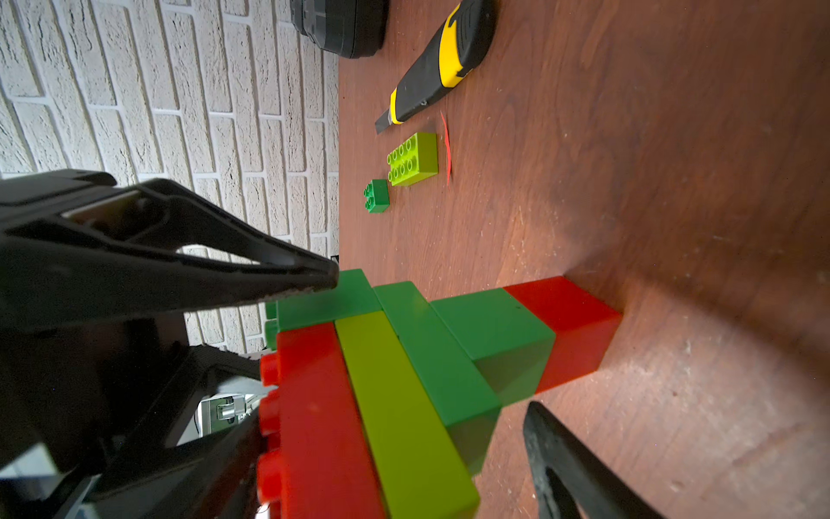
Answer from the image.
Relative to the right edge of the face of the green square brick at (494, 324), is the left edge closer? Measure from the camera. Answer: yes
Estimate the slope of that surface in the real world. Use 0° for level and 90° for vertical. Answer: 89 degrees
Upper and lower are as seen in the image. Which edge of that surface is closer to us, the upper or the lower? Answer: lower
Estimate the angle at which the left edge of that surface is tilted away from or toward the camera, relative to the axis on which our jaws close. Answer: toward by 3 degrees
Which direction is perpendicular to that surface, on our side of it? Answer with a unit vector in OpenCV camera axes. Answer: x=0.08, y=-0.90, z=-0.43
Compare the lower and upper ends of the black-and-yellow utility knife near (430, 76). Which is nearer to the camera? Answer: upper
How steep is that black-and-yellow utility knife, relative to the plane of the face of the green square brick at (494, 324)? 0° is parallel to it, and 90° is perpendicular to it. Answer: 22 degrees
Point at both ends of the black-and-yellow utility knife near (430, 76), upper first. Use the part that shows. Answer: (497, 8) and (376, 131)
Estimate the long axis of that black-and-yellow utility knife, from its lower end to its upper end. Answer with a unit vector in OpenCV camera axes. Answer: x=0.45, y=0.06, z=-0.89
